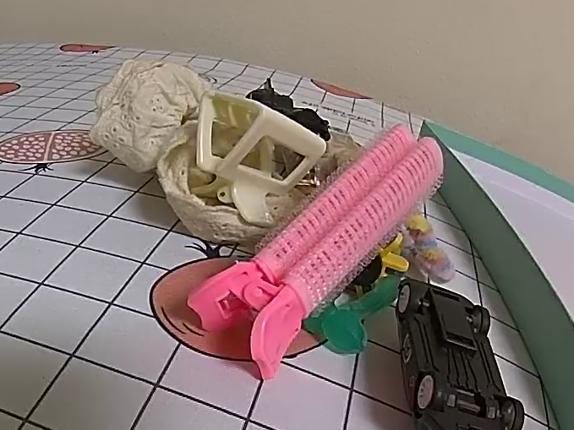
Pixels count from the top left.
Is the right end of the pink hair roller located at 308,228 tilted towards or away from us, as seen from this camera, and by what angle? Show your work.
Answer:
Ends: right 410,130; left 205,329
Axis, left to right (right, down, forward): (0.65, -0.63, 0.42)
Result: away from us by 28°
